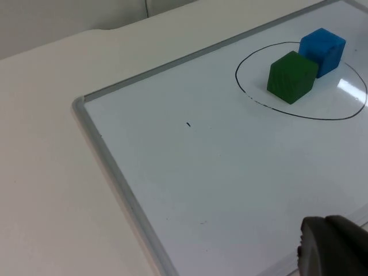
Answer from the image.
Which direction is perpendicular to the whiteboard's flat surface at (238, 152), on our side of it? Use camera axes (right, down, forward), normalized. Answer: x=-0.07, y=-0.67, z=-0.74
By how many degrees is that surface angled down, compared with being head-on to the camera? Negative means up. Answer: -39
